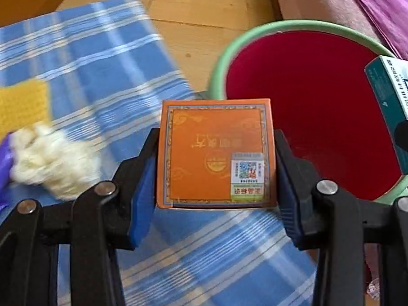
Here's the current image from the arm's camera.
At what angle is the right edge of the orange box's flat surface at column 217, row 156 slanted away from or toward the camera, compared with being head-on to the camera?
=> toward the camera by 2 deg
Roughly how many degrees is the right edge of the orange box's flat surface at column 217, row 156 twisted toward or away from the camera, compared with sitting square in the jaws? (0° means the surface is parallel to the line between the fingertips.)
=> toward the camera by 2 deg
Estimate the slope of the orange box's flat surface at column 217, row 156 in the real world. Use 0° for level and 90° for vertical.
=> 21 deg
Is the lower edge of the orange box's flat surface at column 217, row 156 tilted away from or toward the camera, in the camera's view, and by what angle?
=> toward the camera by 9 deg
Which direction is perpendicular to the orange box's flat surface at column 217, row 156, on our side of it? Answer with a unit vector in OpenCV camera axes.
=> (-0.07, -0.16, -0.98)
